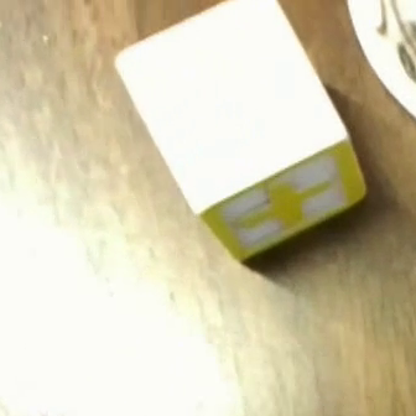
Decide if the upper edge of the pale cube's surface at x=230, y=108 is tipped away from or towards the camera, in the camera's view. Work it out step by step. Normal (right, down, forward): [-0.21, -0.28, -0.94]
Result: Away
